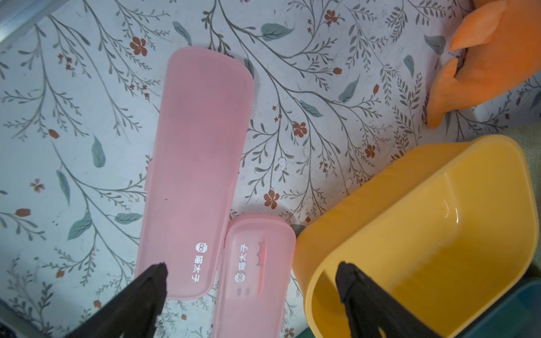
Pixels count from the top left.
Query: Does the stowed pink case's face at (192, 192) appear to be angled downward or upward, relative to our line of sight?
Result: down
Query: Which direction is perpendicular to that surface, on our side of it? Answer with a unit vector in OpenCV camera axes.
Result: x=0.23, y=0.14, z=-0.96
